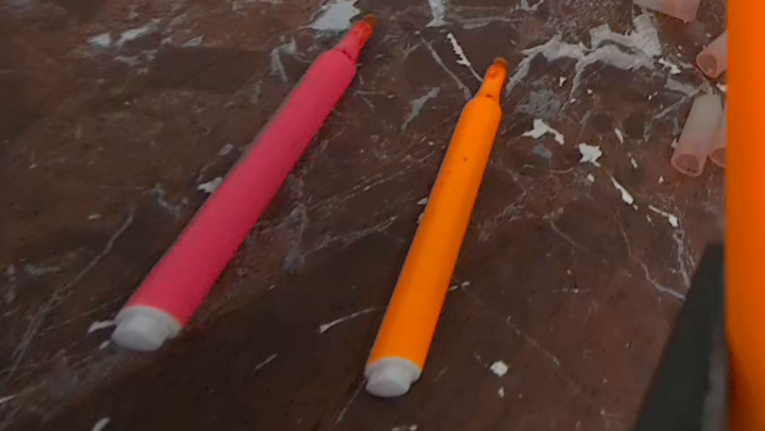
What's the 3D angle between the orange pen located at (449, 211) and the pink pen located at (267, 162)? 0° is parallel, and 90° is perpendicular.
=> 5°.
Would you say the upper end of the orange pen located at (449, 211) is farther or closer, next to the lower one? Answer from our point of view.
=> Farther.
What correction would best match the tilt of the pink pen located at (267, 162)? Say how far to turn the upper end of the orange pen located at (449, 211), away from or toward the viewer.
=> 0°.
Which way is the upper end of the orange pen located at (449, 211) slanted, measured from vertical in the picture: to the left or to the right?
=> To the right.
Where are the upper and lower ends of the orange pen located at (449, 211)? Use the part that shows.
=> (500, 60) and (386, 396)
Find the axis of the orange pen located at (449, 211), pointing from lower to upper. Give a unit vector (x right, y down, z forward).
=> [0.27, -0.84, 0.47]
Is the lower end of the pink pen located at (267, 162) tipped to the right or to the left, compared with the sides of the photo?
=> To the left.
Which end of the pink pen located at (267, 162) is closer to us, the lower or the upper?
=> The lower end.
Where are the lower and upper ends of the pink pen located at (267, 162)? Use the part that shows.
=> (129, 349) and (372, 20)
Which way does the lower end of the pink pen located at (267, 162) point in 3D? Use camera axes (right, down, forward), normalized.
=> [-0.36, 0.81, -0.46]
